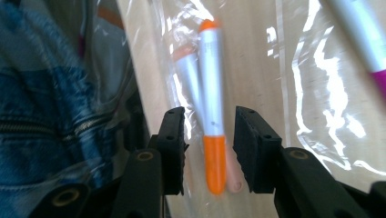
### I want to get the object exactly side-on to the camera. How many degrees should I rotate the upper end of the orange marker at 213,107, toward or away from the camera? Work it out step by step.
Ends: upper 209,20; lower 216,193
Axis, lower to upper (right, down, forward): x=-0.05, y=-1.00, z=-0.08
Result: Turn it 5° away from the camera.

